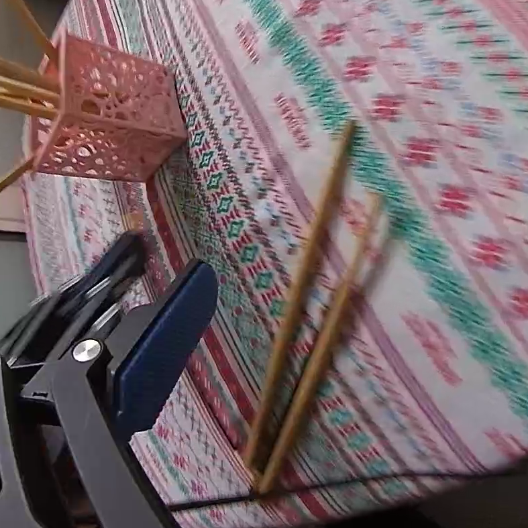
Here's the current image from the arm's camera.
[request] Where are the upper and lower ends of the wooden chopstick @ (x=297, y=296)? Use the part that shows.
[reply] (x=354, y=121) and (x=247, y=468)
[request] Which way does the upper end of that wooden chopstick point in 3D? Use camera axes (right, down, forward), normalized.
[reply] [0.27, -0.90, -0.33]
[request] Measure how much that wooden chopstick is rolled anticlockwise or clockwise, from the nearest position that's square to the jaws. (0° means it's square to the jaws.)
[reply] clockwise by 19°
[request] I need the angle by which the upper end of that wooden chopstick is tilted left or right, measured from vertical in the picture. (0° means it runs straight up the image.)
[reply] right by 17°
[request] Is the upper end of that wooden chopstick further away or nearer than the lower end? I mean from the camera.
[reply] nearer
